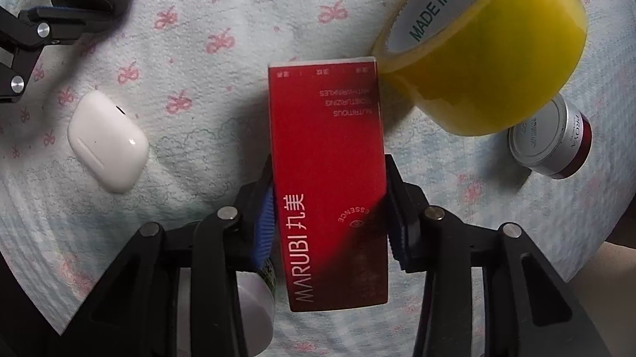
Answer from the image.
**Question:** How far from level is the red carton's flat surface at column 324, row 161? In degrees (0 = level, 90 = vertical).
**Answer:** 10°

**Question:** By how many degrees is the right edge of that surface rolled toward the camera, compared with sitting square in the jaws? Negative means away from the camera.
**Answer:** -2

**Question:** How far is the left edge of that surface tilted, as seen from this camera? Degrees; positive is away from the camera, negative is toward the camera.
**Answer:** -2

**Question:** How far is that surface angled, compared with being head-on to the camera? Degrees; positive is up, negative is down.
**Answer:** -5

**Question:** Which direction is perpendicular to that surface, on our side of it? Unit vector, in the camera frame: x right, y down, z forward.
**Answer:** x=0.01, y=0.15, z=-0.99

